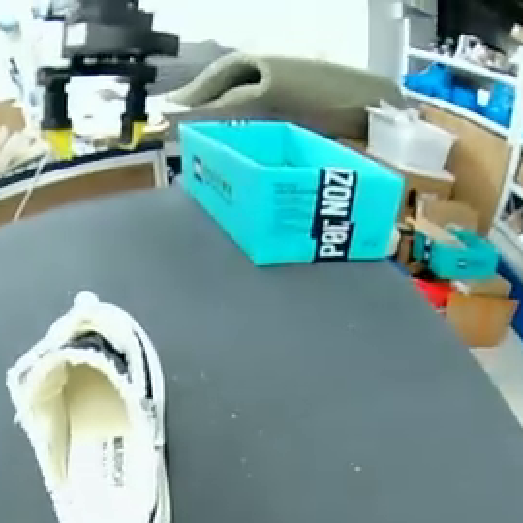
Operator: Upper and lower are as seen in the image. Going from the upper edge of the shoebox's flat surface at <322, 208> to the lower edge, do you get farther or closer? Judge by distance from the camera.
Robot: Farther.
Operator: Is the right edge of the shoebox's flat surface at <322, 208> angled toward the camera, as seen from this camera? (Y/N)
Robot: N
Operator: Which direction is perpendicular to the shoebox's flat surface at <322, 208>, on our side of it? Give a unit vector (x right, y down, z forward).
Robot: [0.39, 0.47, -0.79]
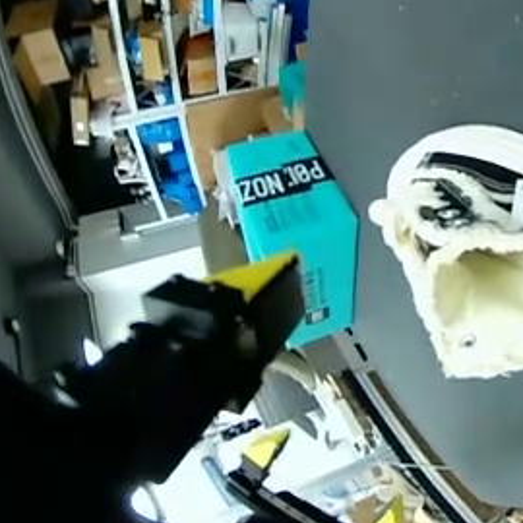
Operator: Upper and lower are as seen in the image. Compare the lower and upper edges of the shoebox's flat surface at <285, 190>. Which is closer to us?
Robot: Lower.
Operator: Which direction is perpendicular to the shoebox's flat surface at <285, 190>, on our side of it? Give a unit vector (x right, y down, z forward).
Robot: [-0.12, -0.56, -0.82]
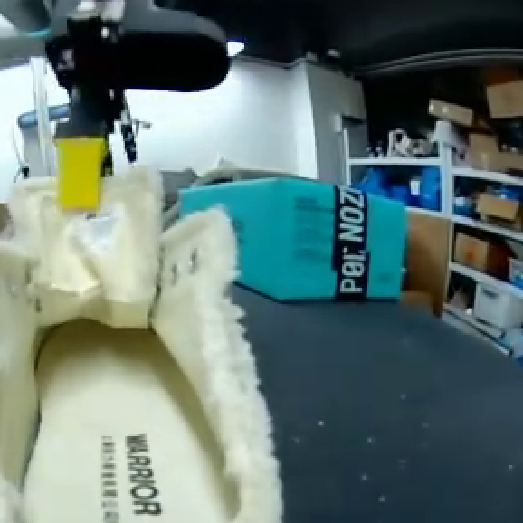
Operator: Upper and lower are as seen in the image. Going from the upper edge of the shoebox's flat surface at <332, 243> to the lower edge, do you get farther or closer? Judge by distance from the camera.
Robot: Farther.
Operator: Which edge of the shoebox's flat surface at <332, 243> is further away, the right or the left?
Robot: Right.
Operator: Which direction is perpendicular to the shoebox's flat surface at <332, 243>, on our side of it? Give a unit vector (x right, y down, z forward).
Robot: [0.49, 0.13, -0.86]
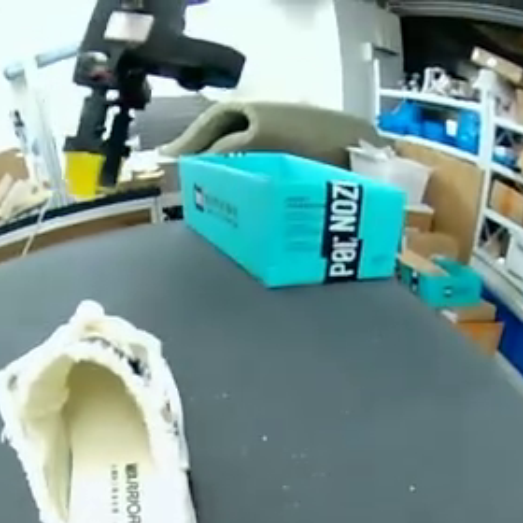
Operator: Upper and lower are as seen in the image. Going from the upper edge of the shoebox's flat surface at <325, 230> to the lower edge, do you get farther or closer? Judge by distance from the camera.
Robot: Farther.
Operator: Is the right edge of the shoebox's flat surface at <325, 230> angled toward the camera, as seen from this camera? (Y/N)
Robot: N
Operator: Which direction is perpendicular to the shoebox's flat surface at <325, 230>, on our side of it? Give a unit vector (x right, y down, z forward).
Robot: [0.44, 0.34, -0.83]
